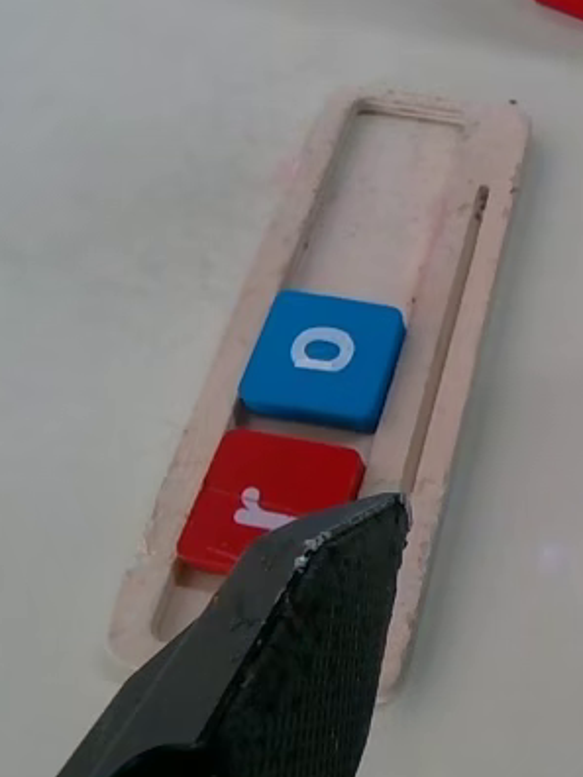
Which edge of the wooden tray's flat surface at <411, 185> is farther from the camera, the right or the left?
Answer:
The left edge.
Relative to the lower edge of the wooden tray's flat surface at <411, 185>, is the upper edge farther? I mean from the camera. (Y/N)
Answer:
Y
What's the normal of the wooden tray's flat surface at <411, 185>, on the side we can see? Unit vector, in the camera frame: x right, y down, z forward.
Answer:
[-0.26, -0.52, -0.81]
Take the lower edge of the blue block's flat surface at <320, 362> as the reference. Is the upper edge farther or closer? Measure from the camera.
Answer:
Farther.
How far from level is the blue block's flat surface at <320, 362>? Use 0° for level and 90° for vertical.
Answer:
1 degree.
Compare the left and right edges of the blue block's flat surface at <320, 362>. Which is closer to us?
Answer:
The right edge.
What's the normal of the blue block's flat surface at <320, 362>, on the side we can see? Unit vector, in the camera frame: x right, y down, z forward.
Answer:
[-0.23, -0.52, -0.83]
